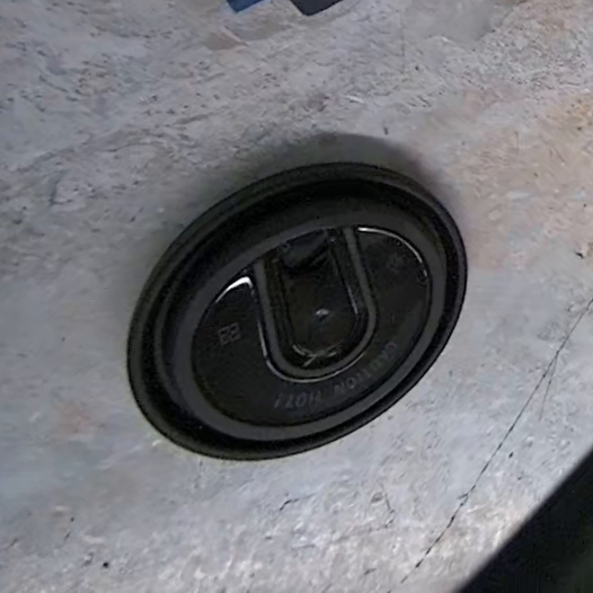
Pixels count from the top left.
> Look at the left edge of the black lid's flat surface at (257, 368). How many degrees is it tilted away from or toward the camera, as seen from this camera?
toward the camera by 6°
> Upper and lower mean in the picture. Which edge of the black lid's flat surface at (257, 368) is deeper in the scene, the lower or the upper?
the lower edge
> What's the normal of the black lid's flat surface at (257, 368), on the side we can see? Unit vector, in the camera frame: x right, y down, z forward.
x=0.11, y=0.28, z=-0.95
